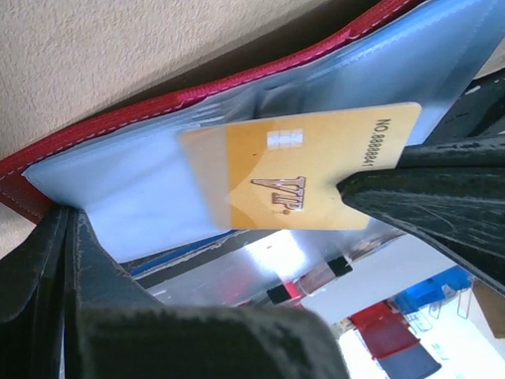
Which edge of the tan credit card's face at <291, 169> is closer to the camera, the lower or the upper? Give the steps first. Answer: Normal (right, down, forward): (0.04, 0.87, -0.49)
Result: upper
